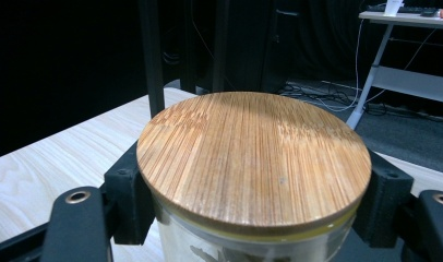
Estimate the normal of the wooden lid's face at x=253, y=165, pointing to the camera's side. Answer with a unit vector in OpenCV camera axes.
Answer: x=0.03, y=-0.84, z=-0.54
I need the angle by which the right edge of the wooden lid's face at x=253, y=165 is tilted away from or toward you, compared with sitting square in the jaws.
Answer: 1 degree away from me
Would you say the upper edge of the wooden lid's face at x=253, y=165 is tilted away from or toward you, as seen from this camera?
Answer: away from me
